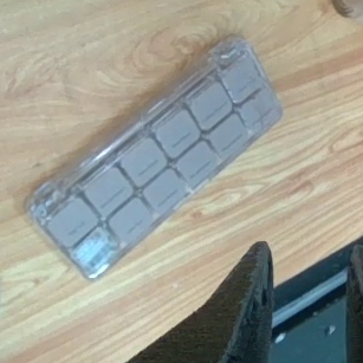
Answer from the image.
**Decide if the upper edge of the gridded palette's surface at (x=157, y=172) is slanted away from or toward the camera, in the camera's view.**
Toward the camera

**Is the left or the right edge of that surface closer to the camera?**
The left edge

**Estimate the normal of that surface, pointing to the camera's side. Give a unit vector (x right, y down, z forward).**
(0.49, 0.35, -0.80)

